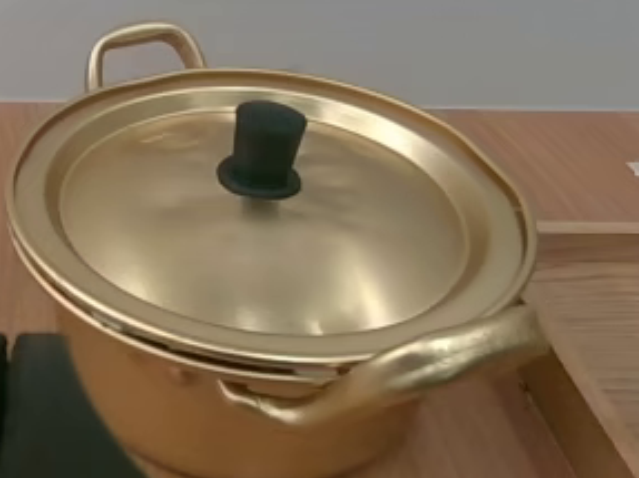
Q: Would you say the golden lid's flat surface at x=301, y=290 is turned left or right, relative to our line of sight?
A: right
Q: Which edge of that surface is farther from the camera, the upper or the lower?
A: upper
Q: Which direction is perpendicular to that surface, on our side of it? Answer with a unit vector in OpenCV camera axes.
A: [0.15, -0.80, -0.58]
